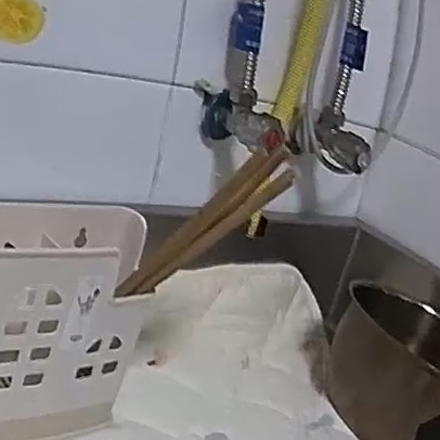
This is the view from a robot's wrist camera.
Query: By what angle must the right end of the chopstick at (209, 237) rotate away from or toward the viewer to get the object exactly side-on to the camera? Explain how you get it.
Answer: Ends: right (295, 173); left (120, 300)
Axis, left to right (right, down, forward): [0.80, -0.56, -0.20]
Result: turn it 13° away from the viewer
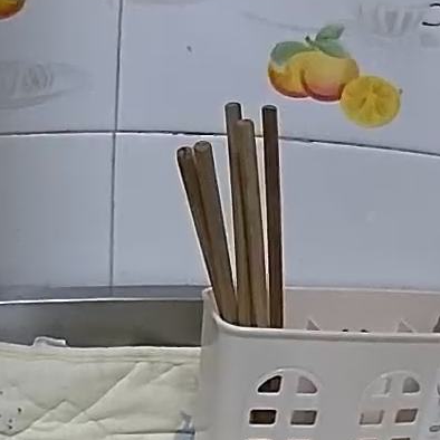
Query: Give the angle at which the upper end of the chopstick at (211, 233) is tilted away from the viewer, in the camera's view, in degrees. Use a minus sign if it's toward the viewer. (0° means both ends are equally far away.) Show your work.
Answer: Ends: upper (191, 145); lower (230, 321)
Axis, lower to upper (right, down, forward): [-0.17, -0.84, -0.52]
Result: -33
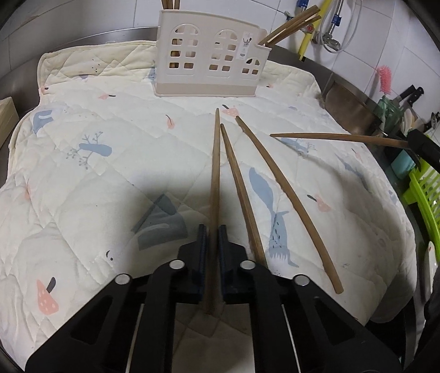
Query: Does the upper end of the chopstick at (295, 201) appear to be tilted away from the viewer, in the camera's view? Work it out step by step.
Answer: Ends: upper (236, 116); lower (340, 293)
Axis, lower to upper (right, down, forward): [-0.35, -0.79, 0.51]
Result: yes
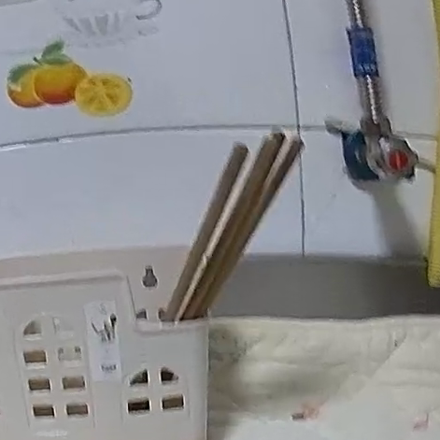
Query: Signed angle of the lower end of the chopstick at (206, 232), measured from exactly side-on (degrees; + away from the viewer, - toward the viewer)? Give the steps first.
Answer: Ends: lower (167, 320); upper (243, 144)
Axis, upper to lower (right, down, forward): [-0.35, 0.77, 0.53]
Result: 35
